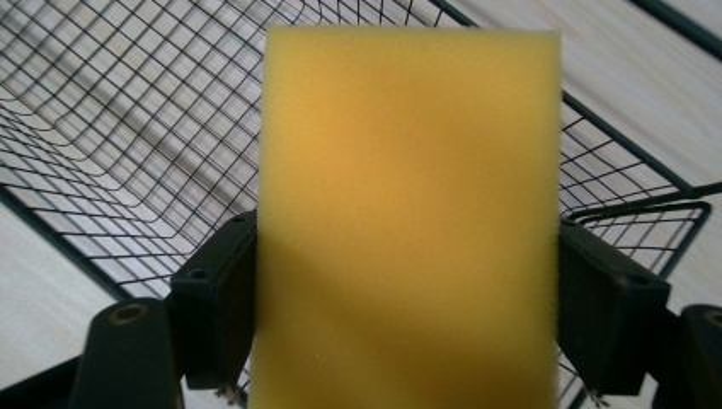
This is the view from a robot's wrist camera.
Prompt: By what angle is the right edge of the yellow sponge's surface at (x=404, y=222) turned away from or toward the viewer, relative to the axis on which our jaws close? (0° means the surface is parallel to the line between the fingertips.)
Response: 0°.

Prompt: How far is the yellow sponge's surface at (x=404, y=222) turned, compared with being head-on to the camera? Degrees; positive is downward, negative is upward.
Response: 3

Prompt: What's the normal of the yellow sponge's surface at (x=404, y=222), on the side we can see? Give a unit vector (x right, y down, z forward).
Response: x=0.00, y=0.01, z=-1.00

